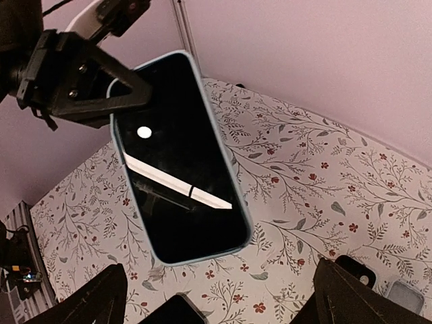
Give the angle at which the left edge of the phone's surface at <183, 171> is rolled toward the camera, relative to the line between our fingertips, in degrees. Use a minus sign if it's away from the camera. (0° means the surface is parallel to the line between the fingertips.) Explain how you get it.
Normal (right, down, forward): (-0.13, -0.04, -0.99)
Line between the fingertips: (1.00, -0.02, -0.01)
Result: -7
